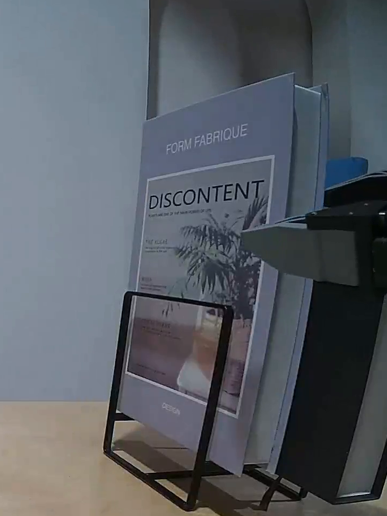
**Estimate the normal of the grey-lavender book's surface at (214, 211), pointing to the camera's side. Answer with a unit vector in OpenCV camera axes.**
[-0.78, -0.10, -0.62]

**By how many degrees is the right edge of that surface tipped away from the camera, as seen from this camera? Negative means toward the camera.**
-50

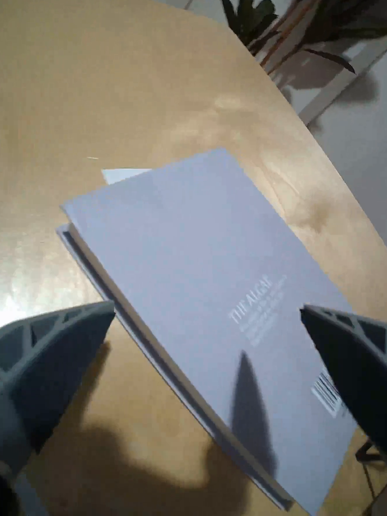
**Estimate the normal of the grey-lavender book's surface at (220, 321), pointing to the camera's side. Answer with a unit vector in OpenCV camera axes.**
[0.46, -0.40, -0.80]

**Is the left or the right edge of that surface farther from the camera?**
the right edge

